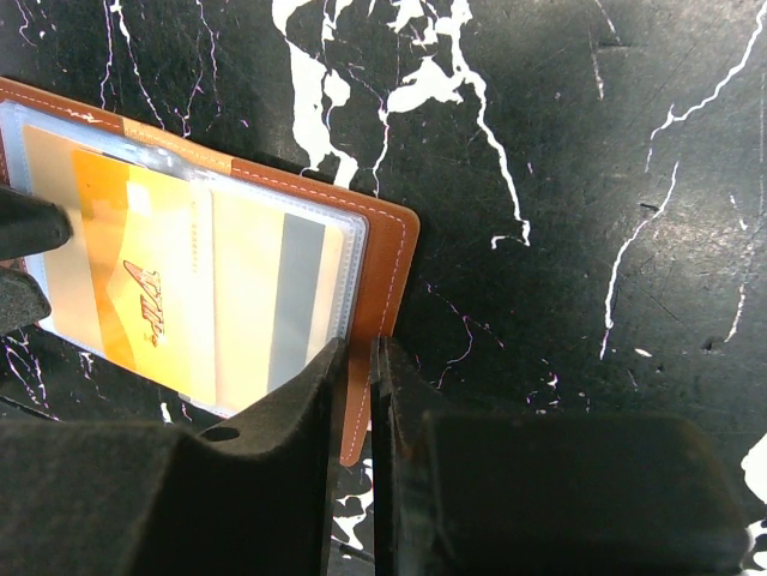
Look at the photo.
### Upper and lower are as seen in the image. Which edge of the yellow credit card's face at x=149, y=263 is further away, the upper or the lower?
lower

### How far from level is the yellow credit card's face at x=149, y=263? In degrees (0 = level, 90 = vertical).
1 degree

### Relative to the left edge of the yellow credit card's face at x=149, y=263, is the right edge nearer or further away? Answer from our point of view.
nearer

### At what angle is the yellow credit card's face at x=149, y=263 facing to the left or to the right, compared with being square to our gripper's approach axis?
22 degrees left

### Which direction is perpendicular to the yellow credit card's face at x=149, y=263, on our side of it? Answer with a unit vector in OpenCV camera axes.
[-0.33, 0.41, -0.85]

